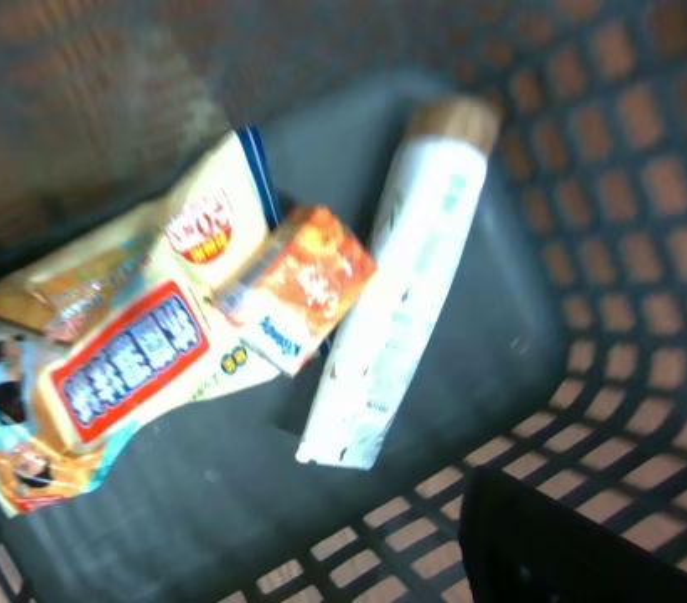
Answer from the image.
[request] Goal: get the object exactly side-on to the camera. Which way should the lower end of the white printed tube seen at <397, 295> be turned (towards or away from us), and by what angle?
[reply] turn it 7 deg away from us
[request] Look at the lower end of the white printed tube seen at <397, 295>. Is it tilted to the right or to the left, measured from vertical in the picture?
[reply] left
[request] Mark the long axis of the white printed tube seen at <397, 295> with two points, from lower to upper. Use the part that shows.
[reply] <333, 476> and <466, 97>
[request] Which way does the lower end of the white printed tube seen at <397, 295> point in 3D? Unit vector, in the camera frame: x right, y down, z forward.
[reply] (-0.32, 0.95, -0.07)
